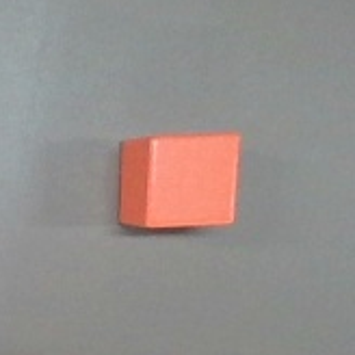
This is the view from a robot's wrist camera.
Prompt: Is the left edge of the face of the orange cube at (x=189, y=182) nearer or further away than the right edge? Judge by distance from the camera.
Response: Nearer

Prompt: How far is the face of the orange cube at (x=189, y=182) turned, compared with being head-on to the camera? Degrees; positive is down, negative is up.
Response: 1

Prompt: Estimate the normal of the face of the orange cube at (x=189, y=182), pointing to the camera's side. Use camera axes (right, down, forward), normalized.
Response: [0.36, 0.00, -0.93]

